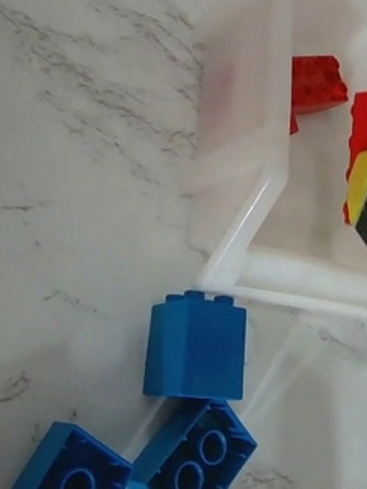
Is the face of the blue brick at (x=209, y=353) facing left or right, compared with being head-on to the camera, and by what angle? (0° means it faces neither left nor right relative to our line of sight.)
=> right by 33 deg
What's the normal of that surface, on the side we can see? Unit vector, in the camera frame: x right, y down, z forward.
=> [0.51, -0.17, -0.84]
